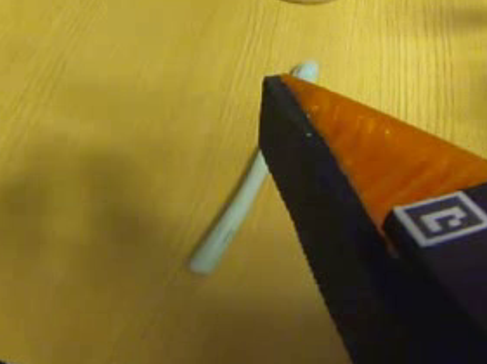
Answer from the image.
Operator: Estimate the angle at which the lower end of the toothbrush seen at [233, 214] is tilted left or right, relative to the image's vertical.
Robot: 31° left
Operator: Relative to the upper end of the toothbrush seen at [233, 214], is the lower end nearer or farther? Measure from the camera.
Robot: nearer
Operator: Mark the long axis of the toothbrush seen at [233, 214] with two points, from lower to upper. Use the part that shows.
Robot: [195, 274] and [268, 152]
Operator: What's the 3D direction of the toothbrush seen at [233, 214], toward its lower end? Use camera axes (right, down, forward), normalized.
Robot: [-0.38, 0.86, -0.34]
